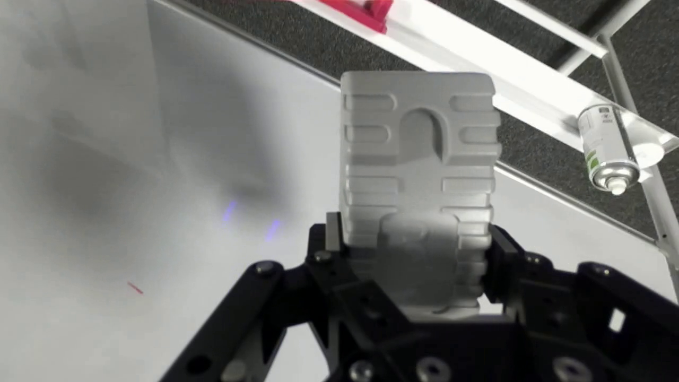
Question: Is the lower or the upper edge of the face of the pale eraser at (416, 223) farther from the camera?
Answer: Lower.

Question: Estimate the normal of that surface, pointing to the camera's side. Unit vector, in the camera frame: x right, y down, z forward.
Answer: (0.04, 0.23, -0.97)

